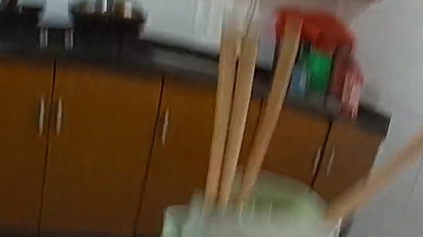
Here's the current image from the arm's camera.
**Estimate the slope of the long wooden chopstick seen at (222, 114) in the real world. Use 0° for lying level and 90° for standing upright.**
59°

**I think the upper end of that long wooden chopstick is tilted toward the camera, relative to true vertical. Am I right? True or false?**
true

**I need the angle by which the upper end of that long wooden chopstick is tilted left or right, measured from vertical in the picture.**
7° right

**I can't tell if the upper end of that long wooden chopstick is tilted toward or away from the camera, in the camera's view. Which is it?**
toward

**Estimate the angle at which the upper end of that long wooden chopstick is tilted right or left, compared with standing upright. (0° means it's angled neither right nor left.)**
5° left

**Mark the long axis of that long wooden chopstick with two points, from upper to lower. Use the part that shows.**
(231, 18) and (207, 210)

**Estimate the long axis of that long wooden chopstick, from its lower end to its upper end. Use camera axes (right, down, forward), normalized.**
x=0.11, y=-0.77, z=-0.62

